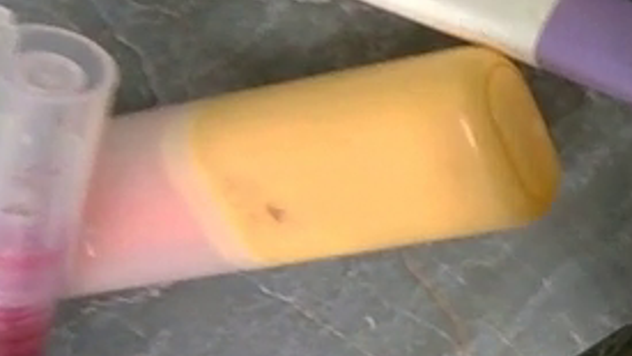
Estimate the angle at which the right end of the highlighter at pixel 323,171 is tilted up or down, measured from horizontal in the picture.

Up by 11 degrees

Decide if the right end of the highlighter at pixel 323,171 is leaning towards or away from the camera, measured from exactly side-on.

Towards

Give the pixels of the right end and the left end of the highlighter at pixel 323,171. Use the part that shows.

549,128 and 42,225

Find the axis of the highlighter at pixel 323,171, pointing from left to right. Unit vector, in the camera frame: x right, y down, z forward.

(0.77, -0.18, -0.61)

